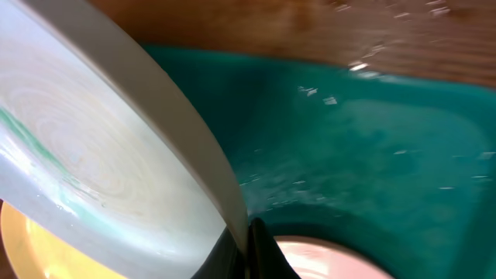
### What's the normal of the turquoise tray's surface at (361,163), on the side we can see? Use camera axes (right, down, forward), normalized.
(-0.27, 0.23, -0.93)

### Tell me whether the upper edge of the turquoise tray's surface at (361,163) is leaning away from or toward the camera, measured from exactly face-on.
Toward the camera

